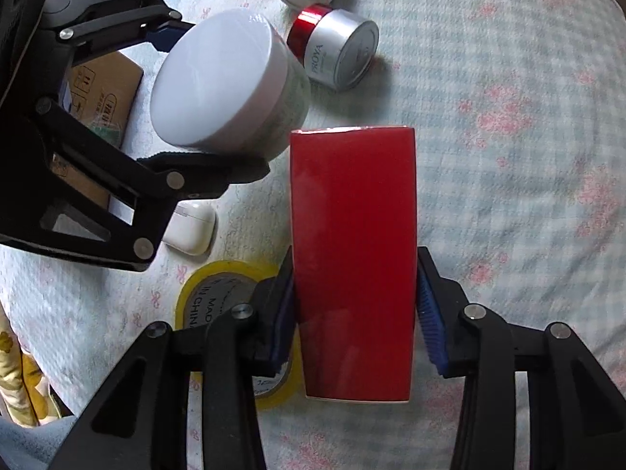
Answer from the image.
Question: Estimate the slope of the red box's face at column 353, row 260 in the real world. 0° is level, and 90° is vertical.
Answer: 8 deg.

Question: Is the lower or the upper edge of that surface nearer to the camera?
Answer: The upper edge.

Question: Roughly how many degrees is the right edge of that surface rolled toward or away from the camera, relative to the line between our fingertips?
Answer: Toward the camera by 5 deg.

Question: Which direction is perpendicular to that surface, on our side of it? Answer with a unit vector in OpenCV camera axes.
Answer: (-0.23, 0.11, -0.97)

